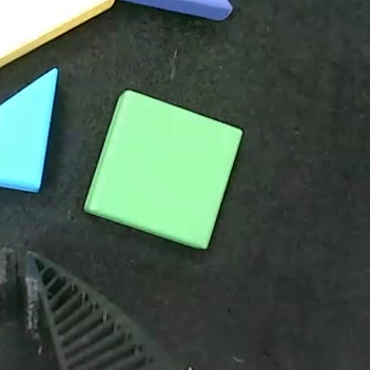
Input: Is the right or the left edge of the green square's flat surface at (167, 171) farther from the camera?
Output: right
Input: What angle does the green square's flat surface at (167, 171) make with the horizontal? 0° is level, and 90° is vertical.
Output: 1 deg
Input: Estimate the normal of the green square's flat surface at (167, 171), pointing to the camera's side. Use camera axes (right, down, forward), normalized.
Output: x=0.33, y=-0.10, z=-0.94
